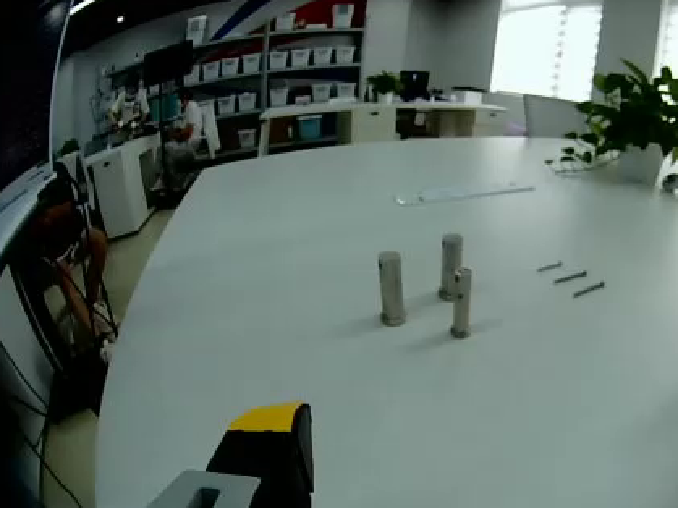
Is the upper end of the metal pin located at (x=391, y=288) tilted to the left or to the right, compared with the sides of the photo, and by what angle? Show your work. Ends: upper (x=389, y=251); lower (x=394, y=326)
Result: Left by 4 degrees
